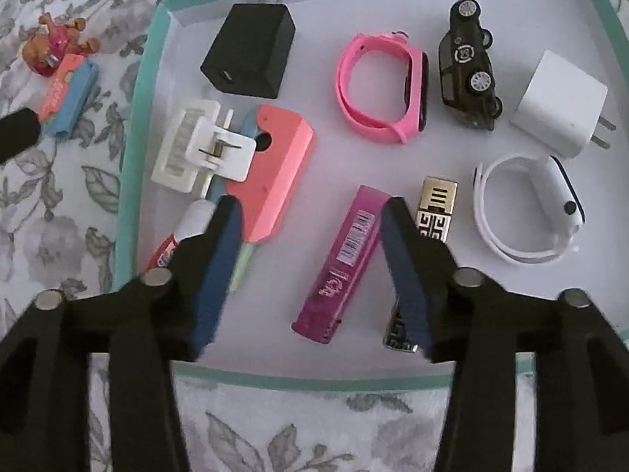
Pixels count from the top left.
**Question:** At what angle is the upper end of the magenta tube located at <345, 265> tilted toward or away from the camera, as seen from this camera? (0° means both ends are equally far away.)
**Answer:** toward the camera by 3 deg

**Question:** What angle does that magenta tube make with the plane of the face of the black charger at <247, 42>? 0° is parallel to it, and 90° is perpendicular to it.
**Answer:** 3 deg

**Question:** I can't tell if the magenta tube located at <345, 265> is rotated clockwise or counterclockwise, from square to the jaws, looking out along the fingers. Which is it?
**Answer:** clockwise

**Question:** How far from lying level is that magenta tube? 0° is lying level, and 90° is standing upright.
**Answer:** 0 deg

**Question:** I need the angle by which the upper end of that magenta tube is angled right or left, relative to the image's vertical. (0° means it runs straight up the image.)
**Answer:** right by 24 deg

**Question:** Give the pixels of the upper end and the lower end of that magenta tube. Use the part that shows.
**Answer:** <376, 188> and <310, 340>

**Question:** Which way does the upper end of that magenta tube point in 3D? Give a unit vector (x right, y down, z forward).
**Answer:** (0.40, -0.92, -0.01)

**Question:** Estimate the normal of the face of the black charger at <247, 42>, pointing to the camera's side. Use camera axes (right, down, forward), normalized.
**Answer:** (-0.21, -0.14, -0.97)

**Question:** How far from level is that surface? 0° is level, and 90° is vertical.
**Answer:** 3 deg

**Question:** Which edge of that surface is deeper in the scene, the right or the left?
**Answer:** the left edge

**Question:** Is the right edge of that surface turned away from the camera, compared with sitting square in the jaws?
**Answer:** nope

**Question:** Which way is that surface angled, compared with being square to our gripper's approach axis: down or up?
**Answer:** up

